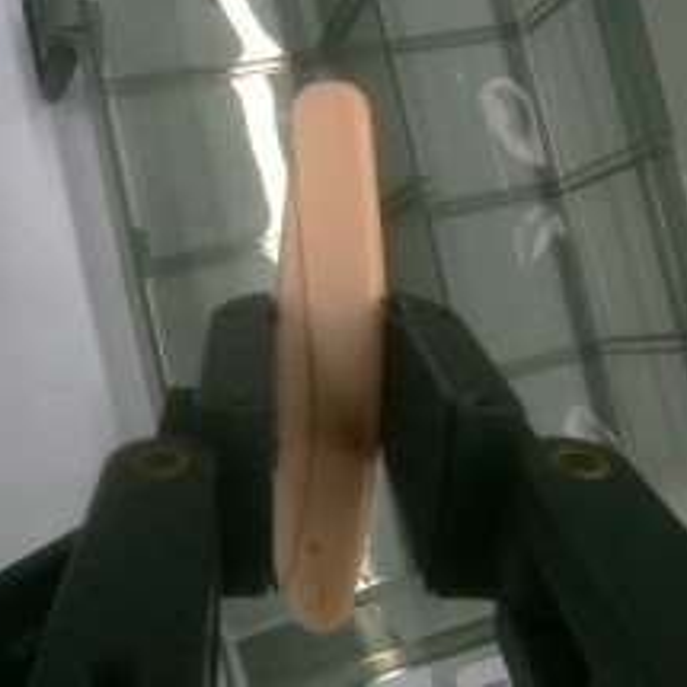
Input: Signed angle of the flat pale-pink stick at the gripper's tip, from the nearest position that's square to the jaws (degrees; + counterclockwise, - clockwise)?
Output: 0
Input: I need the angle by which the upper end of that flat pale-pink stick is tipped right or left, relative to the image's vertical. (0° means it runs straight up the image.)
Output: 2° right
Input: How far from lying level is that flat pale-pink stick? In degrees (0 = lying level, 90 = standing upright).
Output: 13°
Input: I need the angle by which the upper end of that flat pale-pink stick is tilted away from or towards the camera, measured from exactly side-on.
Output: 14° towards
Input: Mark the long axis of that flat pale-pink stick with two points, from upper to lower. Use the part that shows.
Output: (335, 81) and (320, 631)
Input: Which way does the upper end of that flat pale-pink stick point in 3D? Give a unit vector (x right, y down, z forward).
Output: (0.03, -0.98, -0.20)
